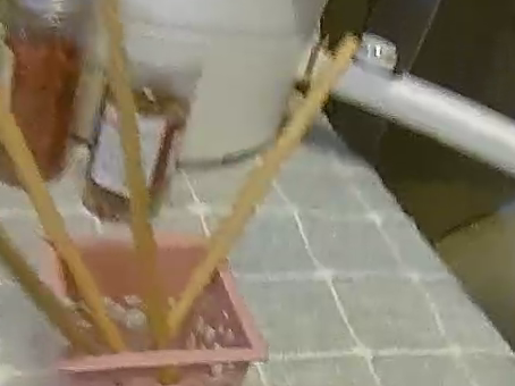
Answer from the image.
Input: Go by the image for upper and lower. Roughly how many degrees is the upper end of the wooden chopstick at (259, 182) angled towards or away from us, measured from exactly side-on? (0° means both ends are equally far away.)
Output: away by 6 deg
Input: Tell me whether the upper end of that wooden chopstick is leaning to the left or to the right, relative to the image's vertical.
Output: right
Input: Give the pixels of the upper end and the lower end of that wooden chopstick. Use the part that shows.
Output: (357, 35) and (167, 333)
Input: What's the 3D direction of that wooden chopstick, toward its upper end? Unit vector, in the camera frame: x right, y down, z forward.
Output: [0.52, -0.85, 0.08]
